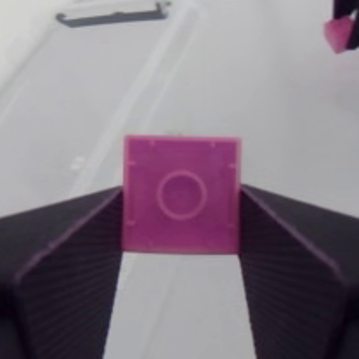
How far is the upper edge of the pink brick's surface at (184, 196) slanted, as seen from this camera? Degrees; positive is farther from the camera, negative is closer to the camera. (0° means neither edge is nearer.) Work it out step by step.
Normal (right, down, forward): x=-0.02, y=0.09, z=-1.00
Result: -8
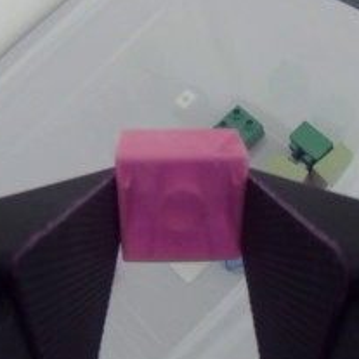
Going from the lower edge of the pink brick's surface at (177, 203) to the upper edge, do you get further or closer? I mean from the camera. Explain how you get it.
Normal (right, down, forward): x=0.01, y=0.37, z=-0.93
Result: Closer
